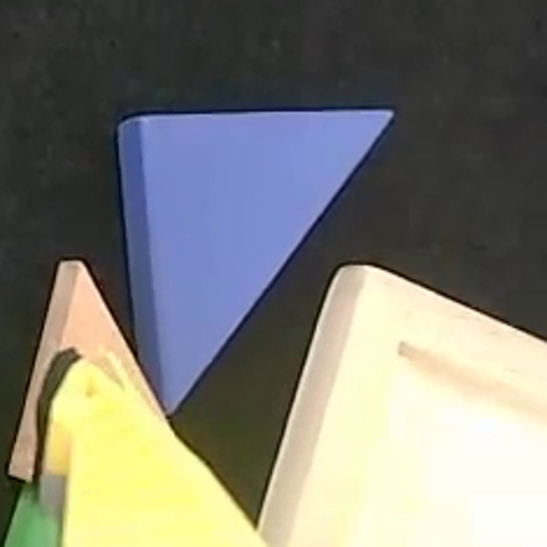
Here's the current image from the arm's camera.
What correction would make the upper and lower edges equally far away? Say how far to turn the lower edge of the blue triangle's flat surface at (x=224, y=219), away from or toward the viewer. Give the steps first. Normal (right, down, forward): (0.57, -0.03, -0.82)
Result: Turn it away from the viewer by 5 degrees.
